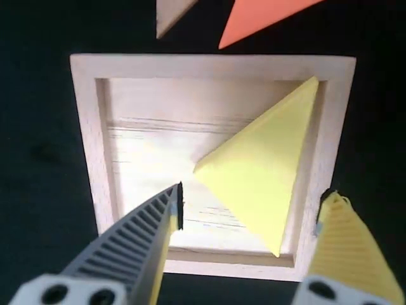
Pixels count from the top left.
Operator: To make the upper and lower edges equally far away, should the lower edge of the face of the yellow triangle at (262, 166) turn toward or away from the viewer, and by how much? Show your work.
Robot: Normal (right, down, forward): [-0.10, 0.39, -0.92]
Result: Turn it 26° toward the viewer
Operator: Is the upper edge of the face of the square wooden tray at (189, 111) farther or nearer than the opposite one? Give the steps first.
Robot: Normal (right, down, forward): [-0.09, 0.39, -0.92]
Result: Nearer
